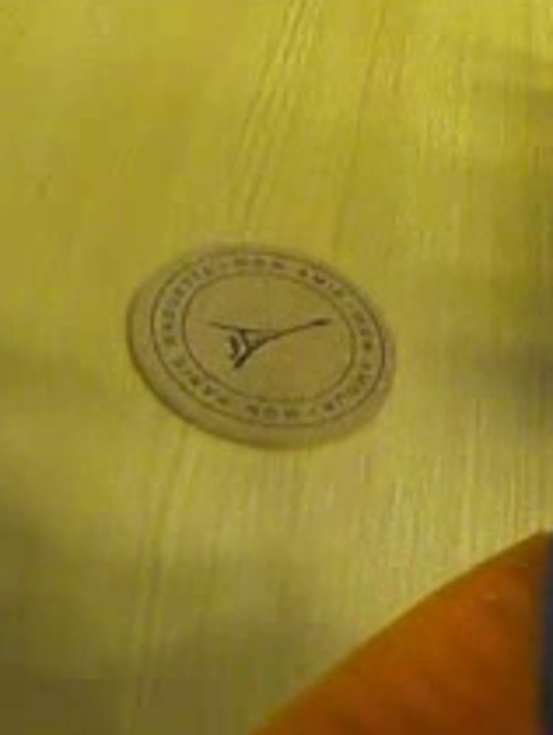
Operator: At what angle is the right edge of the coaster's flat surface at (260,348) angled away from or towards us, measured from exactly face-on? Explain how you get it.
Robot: Normal (right, down, forward): x=0.20, y=-0.56, z=-0.81
Result: Away by 13°
